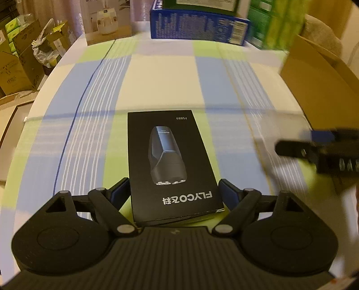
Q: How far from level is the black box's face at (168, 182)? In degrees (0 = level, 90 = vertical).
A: 4 deg
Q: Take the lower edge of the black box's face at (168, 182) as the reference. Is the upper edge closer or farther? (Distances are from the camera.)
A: farther
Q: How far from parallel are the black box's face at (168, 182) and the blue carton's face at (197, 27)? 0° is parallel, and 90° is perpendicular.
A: 89 deg
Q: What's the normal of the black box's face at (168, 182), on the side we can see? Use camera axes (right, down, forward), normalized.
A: x=0.05, y=-0.56, z=-0.83
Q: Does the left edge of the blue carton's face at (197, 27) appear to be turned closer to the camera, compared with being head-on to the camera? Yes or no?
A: yes
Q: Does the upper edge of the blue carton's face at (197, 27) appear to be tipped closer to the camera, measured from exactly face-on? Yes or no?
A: yes
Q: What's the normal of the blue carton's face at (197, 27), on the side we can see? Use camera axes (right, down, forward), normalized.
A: x=0.08, y=0.84, z=-0.53
